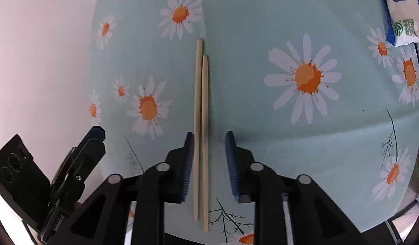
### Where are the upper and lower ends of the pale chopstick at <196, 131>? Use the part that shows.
<199, 39> and <196, 221>

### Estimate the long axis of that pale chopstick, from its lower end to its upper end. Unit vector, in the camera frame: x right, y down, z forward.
[0.03, -0.98, -0.18]

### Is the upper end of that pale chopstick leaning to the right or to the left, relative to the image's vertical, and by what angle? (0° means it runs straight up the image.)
1 degree right.

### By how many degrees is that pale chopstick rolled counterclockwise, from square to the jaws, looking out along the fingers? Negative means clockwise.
-2

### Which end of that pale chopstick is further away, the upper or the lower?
Lower.

